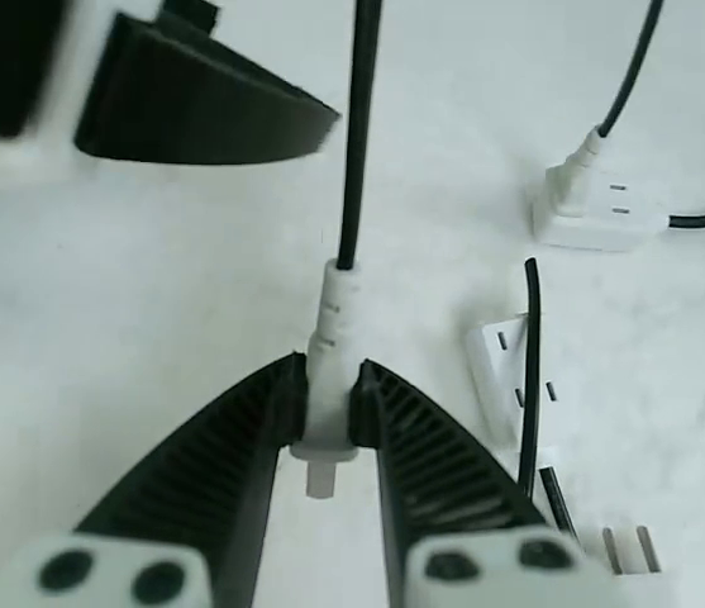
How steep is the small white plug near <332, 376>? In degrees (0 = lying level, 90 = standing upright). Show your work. Ends: upper <344, 261>; lower <319, 498>
Axis, lower to upper (right, down, forward): x=0.11, y=-0.95, z=-0.28
Up: x=0.05, y=-0.45, z=-0.89
Result: 43 degrees
